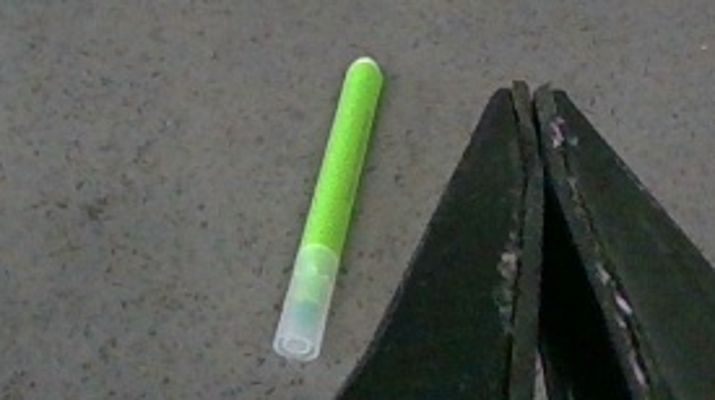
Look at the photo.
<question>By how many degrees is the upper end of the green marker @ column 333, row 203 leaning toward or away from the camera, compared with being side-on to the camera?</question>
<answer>away by 40 deg</answer>
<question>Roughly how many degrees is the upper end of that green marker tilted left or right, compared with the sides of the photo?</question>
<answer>right by 14 deg</answer>
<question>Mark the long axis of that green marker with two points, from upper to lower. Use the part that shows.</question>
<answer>column 368, row 57 and column 294, row 359</answer>
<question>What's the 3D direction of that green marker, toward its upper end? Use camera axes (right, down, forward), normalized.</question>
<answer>[0.17, -0.75, 0.64]</answer>
